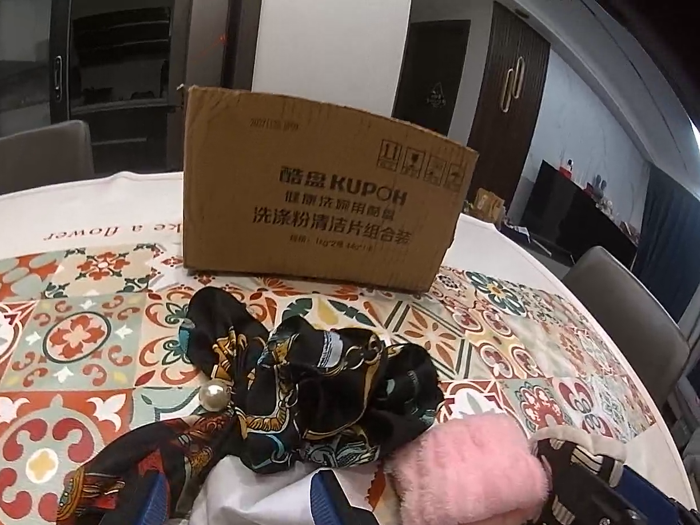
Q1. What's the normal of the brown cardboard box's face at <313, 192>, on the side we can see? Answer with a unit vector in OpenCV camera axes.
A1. [0.29, 0.47, -0.83]

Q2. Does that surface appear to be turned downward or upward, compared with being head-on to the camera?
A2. Down

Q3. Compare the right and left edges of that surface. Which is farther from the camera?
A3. Right

